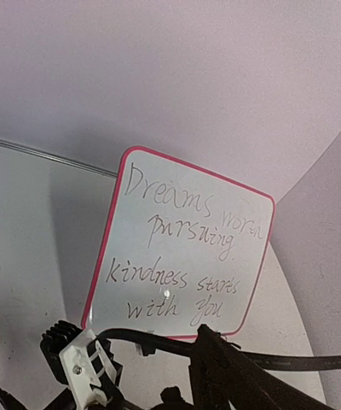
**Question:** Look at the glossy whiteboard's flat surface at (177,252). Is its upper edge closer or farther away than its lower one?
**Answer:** closer

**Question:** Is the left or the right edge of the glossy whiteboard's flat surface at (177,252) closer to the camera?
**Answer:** left

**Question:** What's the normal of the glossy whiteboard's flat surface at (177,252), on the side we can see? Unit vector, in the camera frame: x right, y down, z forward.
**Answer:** (0.54, 0.08, -0.84)

